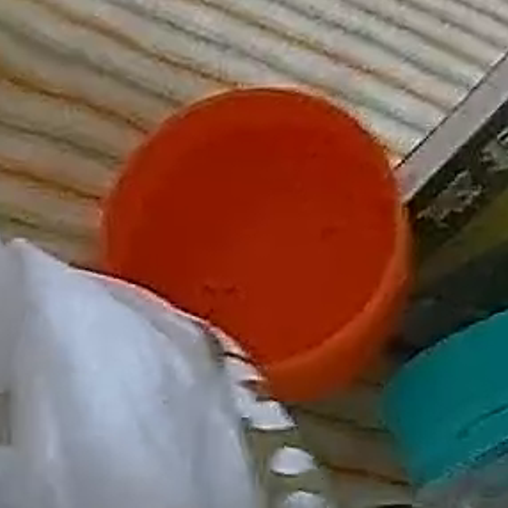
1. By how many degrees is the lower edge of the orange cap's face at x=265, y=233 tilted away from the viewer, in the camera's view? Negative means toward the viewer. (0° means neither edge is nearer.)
-19
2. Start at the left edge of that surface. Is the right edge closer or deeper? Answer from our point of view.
closer
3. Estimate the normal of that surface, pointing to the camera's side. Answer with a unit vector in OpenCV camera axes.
[-0.20, -0.31, -0.93]
